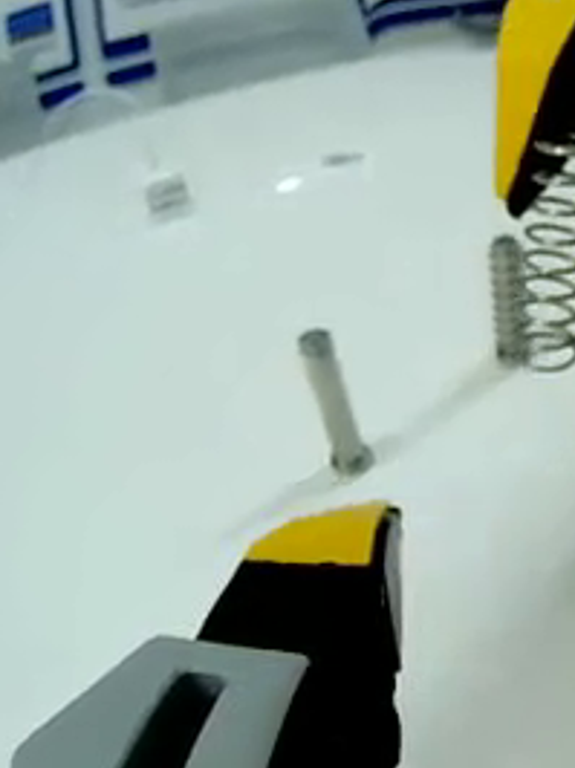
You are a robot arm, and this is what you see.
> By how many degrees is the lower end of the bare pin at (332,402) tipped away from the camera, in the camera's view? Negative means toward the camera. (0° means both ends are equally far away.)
39
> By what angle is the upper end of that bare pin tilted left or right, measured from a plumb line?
0 deg.
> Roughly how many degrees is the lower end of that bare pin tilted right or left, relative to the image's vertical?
Right by 17 deg.
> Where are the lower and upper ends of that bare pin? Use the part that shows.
(355,474) and (311,328)
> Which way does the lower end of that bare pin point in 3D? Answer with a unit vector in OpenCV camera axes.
[0.25, 0.77, 0.58]
